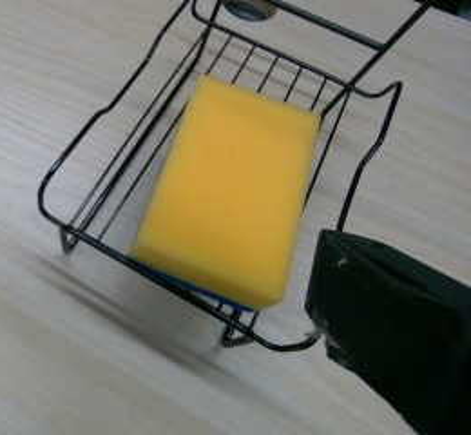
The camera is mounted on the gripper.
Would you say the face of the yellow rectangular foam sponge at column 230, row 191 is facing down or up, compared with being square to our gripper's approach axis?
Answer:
Up.
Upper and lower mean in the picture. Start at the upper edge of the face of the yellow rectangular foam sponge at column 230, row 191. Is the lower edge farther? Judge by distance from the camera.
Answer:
No.
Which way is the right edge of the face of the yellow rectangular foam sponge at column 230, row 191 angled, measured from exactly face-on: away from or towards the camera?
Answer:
Away.
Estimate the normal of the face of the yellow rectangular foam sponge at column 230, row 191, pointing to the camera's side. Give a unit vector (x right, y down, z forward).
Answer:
x=0.37, y=-0.41, z=-0.83
